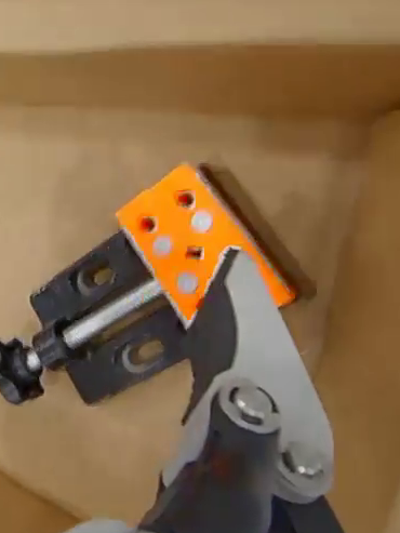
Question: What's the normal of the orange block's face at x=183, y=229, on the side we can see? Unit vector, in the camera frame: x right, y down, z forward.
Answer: (-0.25, 0.01, -0.97)

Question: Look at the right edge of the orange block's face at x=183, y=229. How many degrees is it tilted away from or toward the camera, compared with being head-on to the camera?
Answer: toward by 16 deg

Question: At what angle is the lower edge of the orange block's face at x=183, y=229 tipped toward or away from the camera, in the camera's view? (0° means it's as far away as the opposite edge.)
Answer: toward by 3 deg

